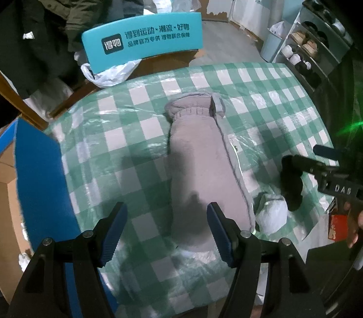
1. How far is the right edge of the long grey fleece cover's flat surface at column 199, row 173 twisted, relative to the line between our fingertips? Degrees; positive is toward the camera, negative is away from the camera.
-3
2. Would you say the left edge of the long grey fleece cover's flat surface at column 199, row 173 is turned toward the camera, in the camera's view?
yes
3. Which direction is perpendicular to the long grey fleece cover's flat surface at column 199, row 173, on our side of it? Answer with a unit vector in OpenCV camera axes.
(0.16, -0.19, -0.97)
